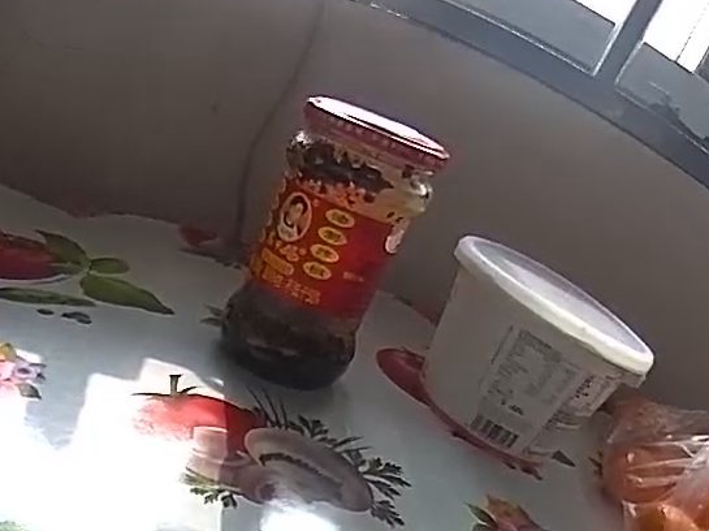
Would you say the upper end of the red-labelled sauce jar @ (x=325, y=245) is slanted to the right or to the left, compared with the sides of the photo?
to the right
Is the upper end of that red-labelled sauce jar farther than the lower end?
no
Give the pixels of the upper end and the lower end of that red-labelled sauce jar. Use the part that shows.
(x=383, y=114) and (x=267, y=378)
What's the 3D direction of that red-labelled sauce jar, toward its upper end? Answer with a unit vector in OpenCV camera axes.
x=0.40, y=-0.88, z=-0.25
